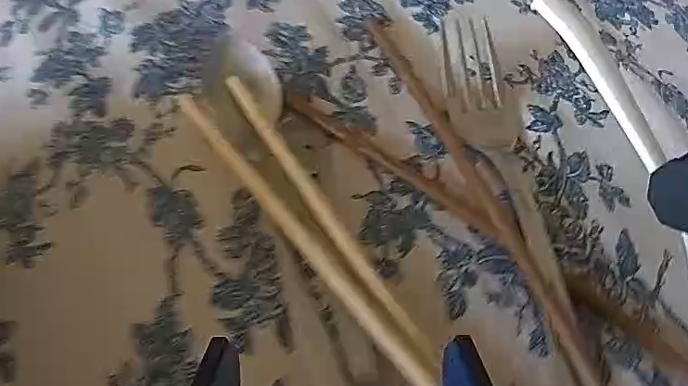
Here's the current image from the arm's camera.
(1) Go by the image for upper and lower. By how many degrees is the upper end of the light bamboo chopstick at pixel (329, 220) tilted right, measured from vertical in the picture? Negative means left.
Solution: -35
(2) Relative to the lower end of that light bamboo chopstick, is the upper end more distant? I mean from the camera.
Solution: Yep
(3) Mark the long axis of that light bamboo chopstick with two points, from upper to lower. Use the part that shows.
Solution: (228, 77) and (431, 362)
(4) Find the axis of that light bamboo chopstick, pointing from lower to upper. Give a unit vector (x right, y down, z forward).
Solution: x=-0.55, y=-0.75, z=0.37
